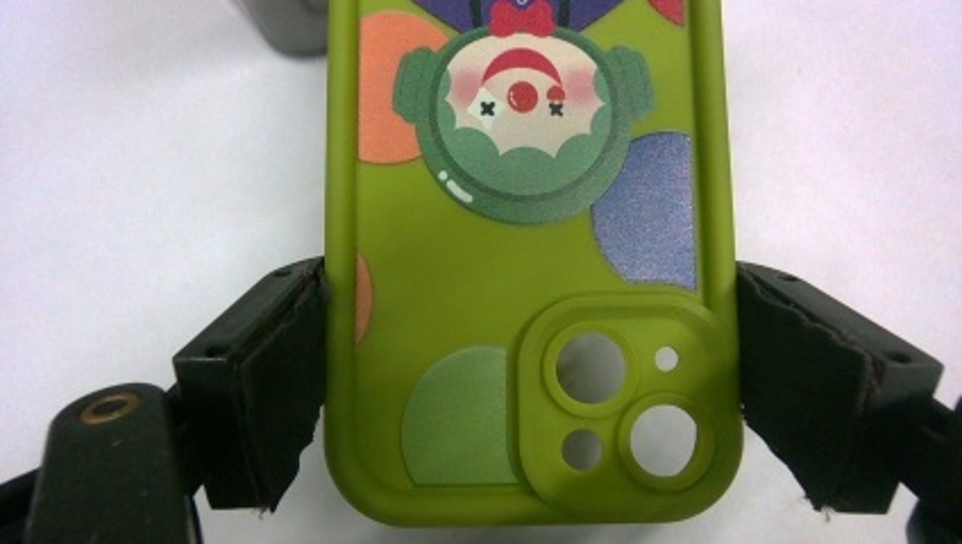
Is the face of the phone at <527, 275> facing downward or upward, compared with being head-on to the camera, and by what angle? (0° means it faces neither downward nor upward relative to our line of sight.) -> 5 deg upward.
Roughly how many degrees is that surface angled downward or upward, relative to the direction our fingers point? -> 23 deg upward.
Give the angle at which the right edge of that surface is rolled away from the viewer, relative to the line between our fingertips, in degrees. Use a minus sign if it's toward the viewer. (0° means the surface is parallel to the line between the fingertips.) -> -1
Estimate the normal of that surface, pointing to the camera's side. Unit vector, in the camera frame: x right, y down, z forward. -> x=-0.01, y=-0.09, z=-1.00
